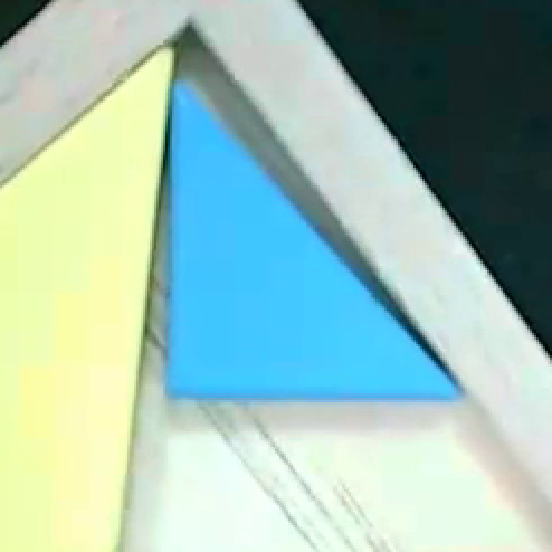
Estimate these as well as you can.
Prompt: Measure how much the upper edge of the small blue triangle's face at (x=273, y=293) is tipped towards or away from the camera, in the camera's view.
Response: 0°

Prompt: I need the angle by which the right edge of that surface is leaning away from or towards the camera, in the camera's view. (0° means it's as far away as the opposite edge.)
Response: 6° away from the camera

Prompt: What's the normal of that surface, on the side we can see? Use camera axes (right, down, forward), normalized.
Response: (0.11, -0.02, -0.99)

